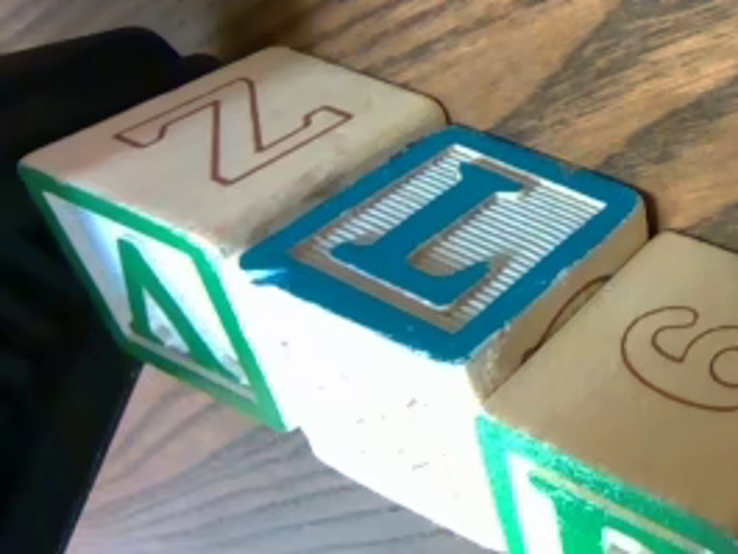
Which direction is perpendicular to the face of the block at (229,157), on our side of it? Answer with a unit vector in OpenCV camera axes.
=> (-0.26, -0.72, -0.64)
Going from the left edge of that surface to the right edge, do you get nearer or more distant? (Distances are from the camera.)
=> Nearer
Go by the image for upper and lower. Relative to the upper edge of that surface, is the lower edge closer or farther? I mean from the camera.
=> Closer
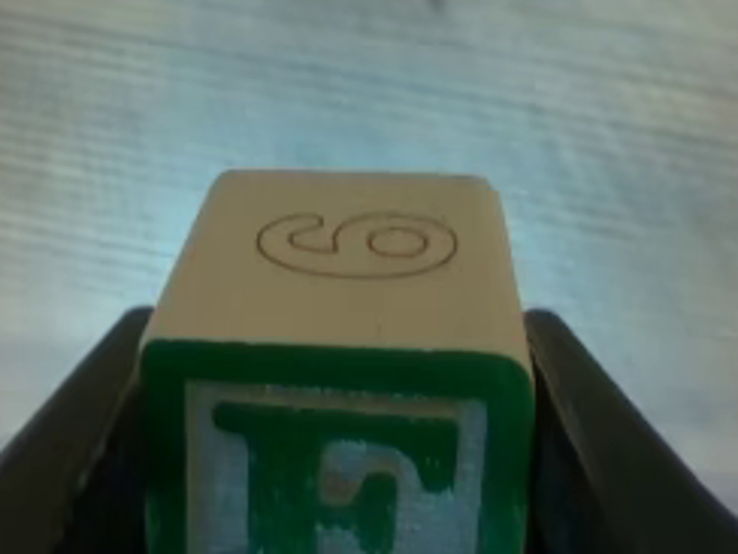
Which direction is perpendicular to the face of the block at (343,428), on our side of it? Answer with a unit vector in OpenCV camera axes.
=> (-0.02, 0.44, -0.90)
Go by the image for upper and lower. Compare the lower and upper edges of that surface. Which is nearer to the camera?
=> The upper edge
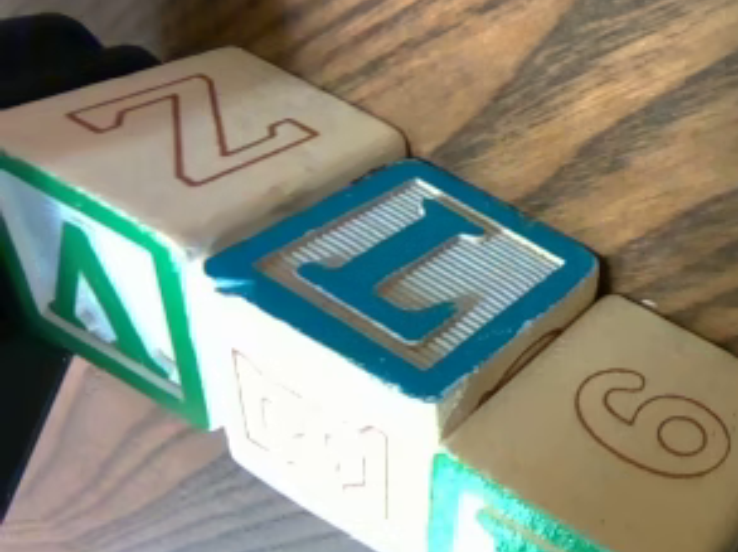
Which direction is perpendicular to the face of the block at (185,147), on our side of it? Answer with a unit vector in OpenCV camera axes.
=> (-0.07, -0.72, -0.69)
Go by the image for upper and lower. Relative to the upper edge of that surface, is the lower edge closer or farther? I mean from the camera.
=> Closer
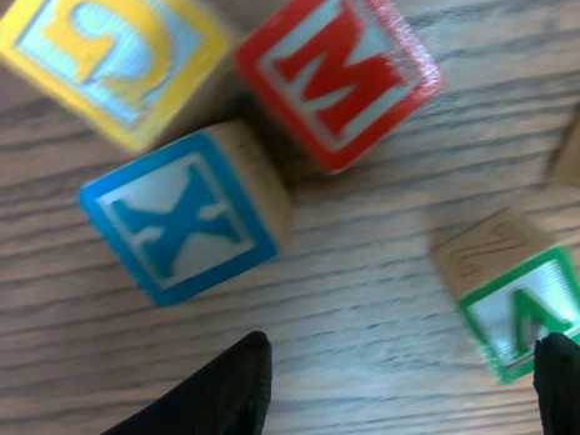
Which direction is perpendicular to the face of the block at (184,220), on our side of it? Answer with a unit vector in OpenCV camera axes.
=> (-0.12, 0.28, -0.95)
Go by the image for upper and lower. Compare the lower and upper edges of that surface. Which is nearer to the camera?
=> The upper edge
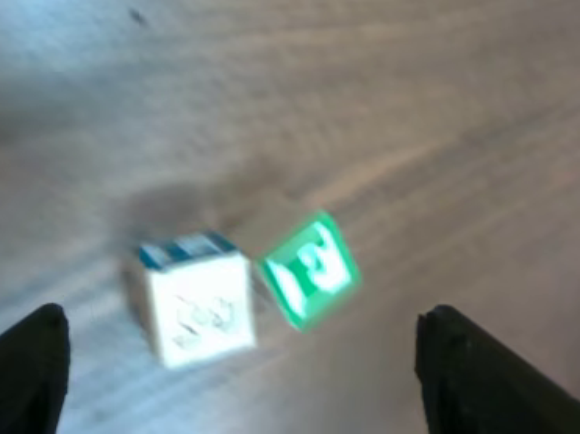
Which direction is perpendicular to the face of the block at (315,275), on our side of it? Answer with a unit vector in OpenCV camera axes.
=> (0.47, 0.17, -0.87)
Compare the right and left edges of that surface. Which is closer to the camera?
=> The left edge
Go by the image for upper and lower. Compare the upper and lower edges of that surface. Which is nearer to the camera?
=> The upper edge
